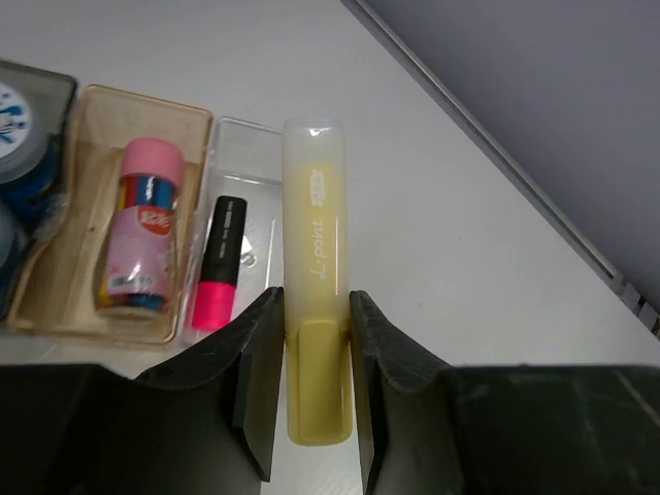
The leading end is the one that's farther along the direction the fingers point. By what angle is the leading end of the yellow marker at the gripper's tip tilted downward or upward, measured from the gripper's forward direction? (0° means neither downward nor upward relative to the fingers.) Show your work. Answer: Ends: upper [313, 117]; lower [318, 444]
Axis, lower to upper (right, down, forward): (-0.02, -0.98, 0.20)
Fingers: (0.00, -0.77, 0.64)
Result: 29 degrees up
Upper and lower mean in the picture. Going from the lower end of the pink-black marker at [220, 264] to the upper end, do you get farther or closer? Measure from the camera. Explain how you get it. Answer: Ends: upper [232, 196]; lower [209, 332]
Axis, lower to upper (right, down, forward): (0.05, -0.91, 0.41)
Result: Farther
